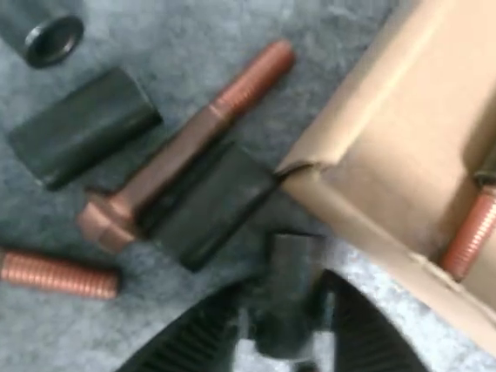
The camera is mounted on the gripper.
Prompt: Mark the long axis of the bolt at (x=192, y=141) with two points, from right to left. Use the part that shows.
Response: (x=291, y=45) and (x=88, y=239)

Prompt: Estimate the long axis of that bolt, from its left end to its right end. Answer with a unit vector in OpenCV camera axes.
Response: (0.69, -0.71, 0.17)

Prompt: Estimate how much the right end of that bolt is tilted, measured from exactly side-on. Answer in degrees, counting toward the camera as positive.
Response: -10

